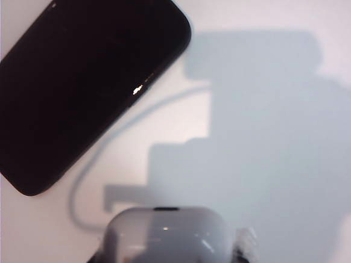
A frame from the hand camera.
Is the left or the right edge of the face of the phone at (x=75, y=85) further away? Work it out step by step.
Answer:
Normal (right, down, forward): (-0.19, 0.04, -0.98)
Result: the left edge
